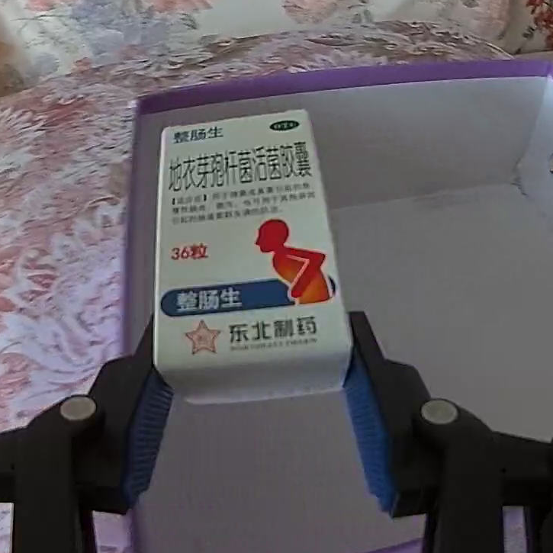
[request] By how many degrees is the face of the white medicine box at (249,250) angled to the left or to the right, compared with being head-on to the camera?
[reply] To the left by 6°
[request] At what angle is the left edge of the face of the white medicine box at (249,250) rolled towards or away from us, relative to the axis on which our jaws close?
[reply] Away from us by 4°
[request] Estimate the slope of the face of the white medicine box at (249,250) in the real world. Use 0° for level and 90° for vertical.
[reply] 13°
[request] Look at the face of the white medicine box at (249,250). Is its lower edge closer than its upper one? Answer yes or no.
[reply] Yes
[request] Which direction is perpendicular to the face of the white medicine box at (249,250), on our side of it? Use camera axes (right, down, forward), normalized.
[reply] [-0.04, -0.42, -0.91]
